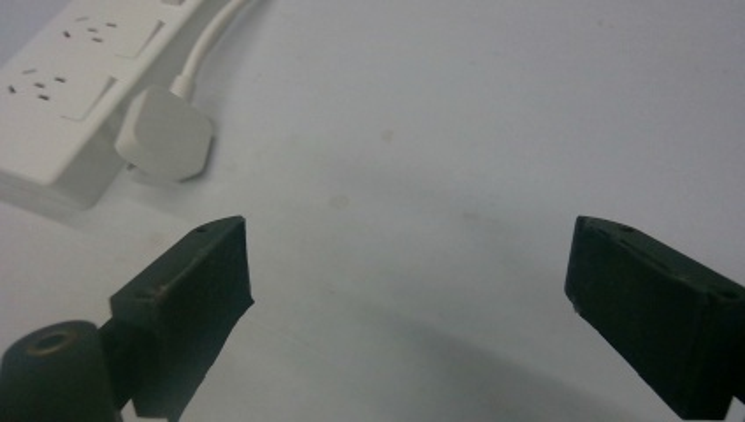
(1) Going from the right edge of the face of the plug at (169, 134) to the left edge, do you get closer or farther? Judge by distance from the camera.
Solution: closer
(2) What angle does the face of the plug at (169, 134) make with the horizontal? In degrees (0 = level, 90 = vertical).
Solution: 65 deg
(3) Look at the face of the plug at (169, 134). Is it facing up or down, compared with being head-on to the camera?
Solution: up
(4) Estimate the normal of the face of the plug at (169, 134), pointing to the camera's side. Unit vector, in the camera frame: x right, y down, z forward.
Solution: x=0.86, y=-0.18, z=-0.48
